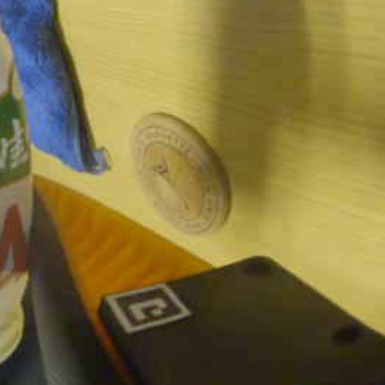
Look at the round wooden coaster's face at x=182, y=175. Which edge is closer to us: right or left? right
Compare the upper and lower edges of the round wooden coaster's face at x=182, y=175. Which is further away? lower
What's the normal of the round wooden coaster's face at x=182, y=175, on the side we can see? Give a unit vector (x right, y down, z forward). [-0.72, 0.48, -0.50]
